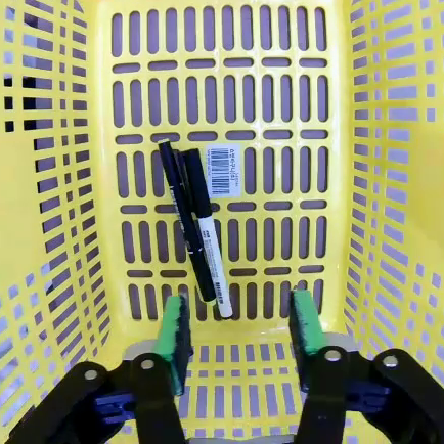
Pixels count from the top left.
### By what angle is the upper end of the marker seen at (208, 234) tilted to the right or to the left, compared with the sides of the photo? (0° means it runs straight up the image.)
13 degrees left

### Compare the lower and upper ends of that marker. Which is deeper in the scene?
lower

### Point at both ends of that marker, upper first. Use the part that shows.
(189, 150) and (228, 317)

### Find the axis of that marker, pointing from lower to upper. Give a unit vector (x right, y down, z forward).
(-0.21, -0.95, -0.24)

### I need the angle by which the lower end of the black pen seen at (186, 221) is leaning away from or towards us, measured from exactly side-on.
16 degrees away

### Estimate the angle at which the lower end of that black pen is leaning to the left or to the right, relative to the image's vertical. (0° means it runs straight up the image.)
17 degrees right

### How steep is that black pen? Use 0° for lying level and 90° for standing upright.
2 degrees

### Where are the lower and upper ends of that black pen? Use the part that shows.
(211, 300) and (163, 141)

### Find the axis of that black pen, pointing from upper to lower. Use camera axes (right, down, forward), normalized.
(0.26, 0.92, 0.28)

